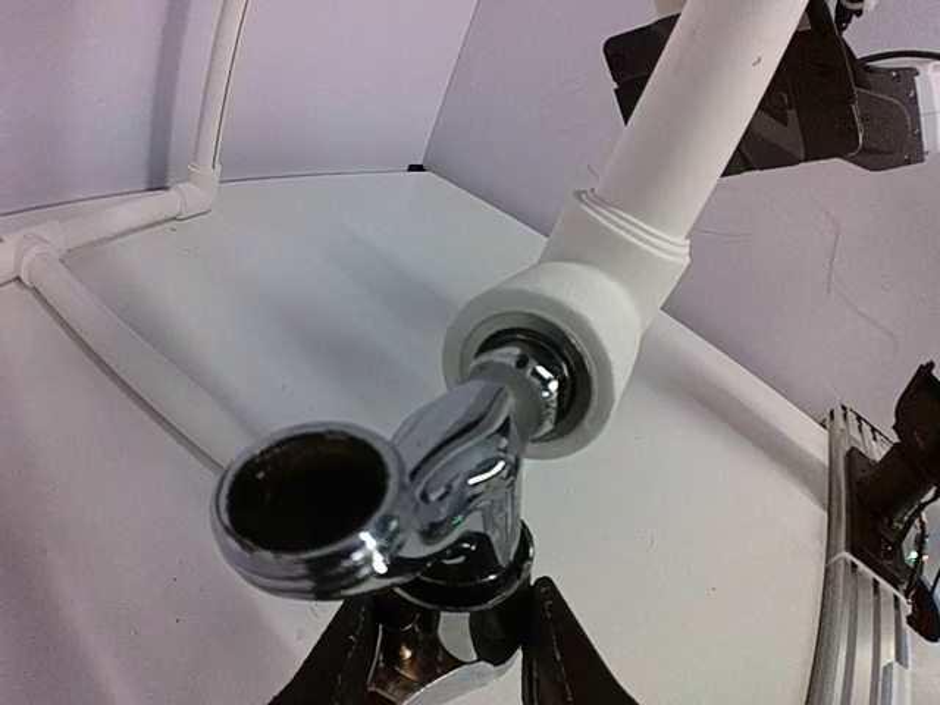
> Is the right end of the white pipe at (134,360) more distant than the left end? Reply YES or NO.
NO
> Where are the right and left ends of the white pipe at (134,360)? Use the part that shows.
(245,454) and (30,256)
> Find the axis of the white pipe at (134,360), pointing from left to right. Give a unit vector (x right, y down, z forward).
[0.86, 0.48, -0.16]
